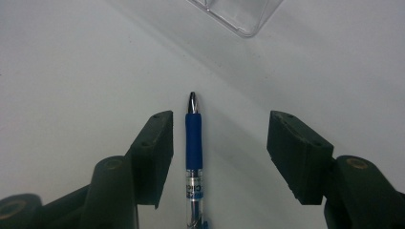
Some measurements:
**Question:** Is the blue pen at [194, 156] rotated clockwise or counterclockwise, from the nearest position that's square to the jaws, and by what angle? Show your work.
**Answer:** Ends: upper [192, 92]; lower [196, 228]
Axis, lower to upper (right, down, forward): x=-0.03, y=-0.99, z=0.14
Fingers: x=-0.01, y=-0.31, z=0.95
Result: 2° counterclockwise

